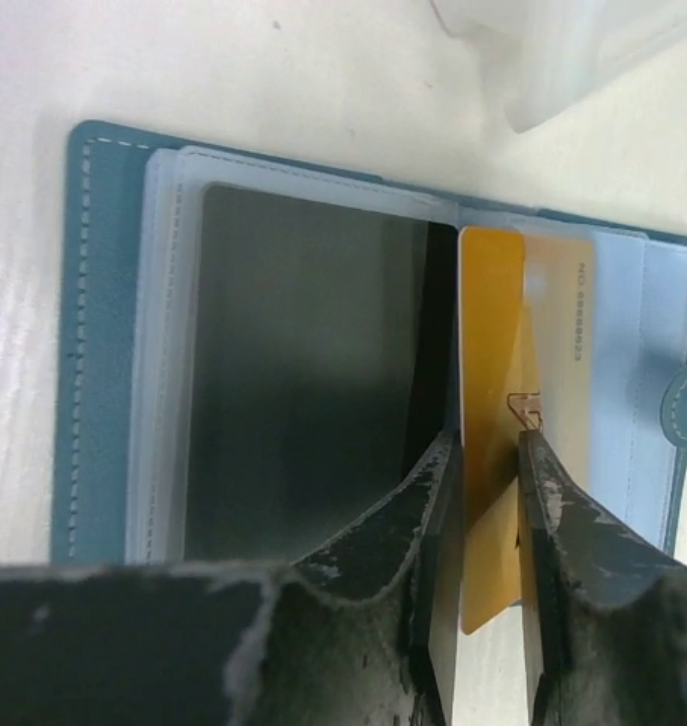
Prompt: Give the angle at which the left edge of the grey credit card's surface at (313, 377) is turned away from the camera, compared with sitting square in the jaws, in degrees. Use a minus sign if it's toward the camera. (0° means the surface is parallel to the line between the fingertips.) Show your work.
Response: Normal (right, down, forward): (0.27, 0.10, -0.96)
Line between the fingertips: (0.97, -0.01, -0.23)
Result: -29

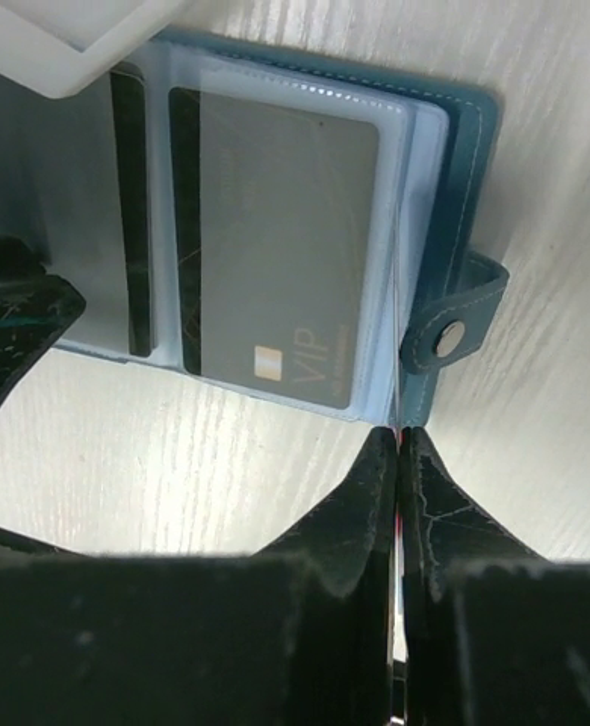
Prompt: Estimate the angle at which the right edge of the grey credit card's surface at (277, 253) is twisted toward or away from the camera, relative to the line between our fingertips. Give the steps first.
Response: Normal (right, down, forward): (-0.30, 0.52, -0.80)
Line between the fingertips: (0.99, 0.00, -0.17)
Result: 9 degrees toward

